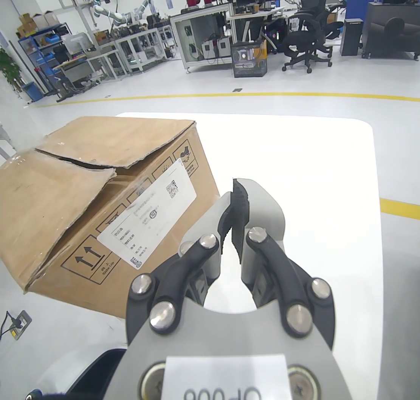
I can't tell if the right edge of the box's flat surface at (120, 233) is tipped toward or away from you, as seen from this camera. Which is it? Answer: Away.
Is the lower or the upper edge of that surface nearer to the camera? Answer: Upper.
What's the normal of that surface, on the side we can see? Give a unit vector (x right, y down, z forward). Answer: (0.81, 0.23, -0.54)
